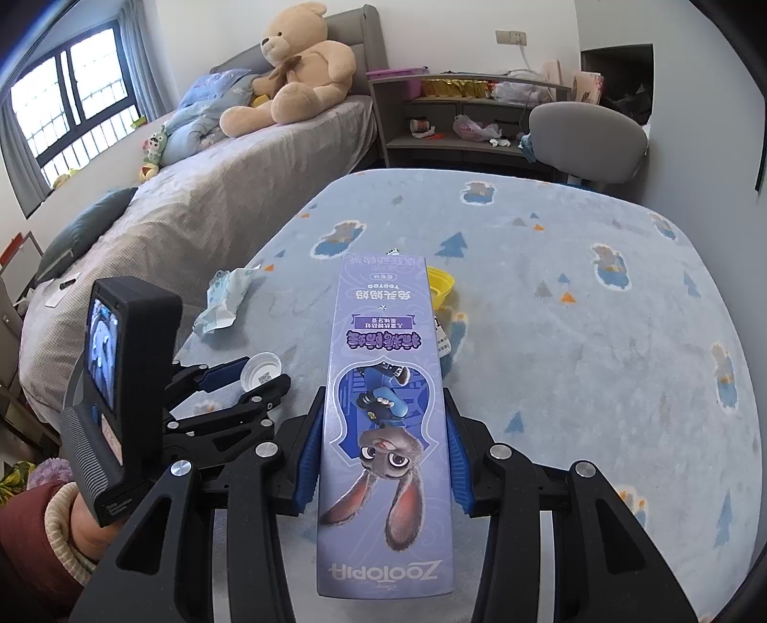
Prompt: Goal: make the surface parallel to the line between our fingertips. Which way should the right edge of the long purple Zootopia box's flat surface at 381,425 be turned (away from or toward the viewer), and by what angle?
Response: turn it 1 degree away from the viewer

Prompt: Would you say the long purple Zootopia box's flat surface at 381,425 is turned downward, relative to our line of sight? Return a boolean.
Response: false

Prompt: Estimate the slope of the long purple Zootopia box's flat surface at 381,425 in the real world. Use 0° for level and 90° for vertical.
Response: 10 degrees

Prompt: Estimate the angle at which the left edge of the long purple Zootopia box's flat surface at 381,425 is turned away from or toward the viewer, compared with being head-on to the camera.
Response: 1 degree away from the viewer

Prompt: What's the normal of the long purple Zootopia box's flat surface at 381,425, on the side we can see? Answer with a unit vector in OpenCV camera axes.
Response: (-0.01, -0.61, -0.79)

